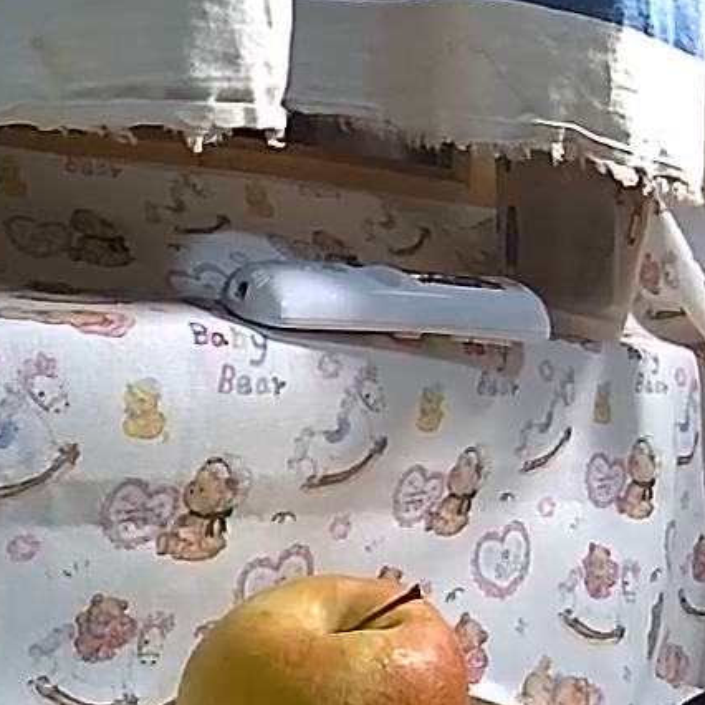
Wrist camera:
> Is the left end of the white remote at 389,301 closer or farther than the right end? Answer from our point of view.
closer
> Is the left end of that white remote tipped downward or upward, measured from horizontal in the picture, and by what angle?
upward by 5 deg
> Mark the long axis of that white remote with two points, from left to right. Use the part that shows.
224,288 and 552,319
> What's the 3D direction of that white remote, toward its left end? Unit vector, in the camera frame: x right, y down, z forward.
(-0.84, -0.04, -0.53)
